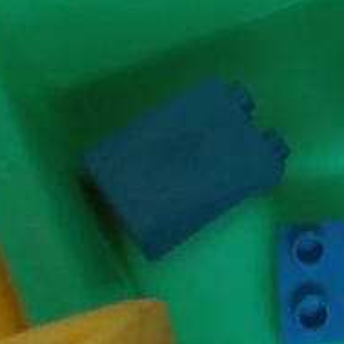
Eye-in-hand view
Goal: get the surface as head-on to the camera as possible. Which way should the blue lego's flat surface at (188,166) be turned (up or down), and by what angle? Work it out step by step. Normal (right, down, forward): [-0.05, -0.19, -0.98]
Result: Turn it 11° down.
